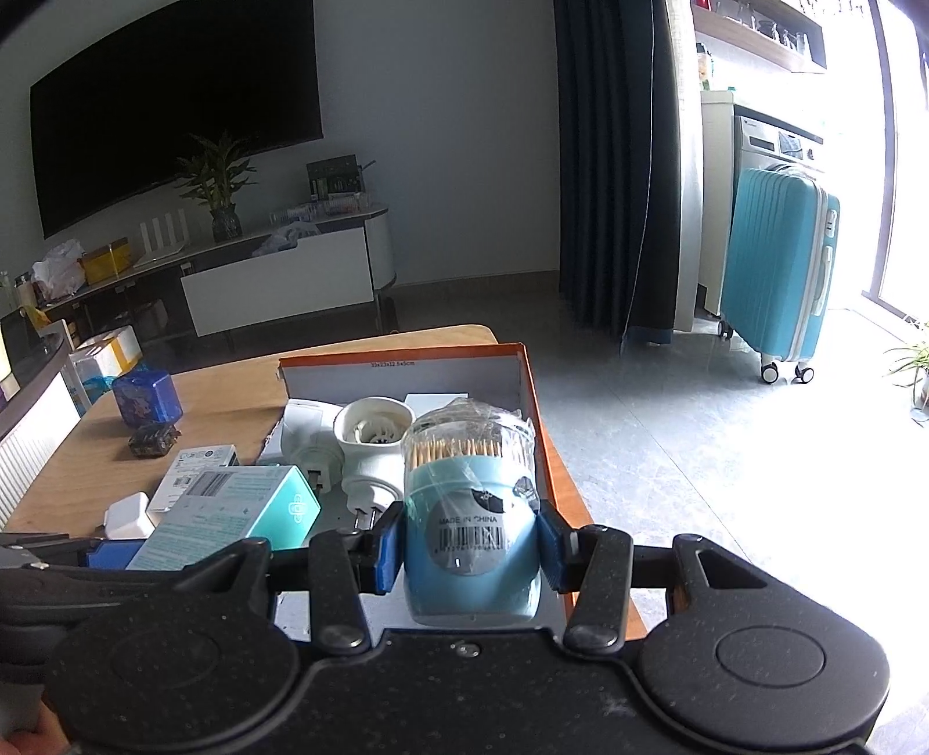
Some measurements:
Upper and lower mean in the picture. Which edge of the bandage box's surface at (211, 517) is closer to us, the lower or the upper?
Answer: Lower.
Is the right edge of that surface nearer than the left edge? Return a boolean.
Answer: True
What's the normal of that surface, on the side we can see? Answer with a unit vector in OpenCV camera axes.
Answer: (-0.21, -0.86, -0.46)
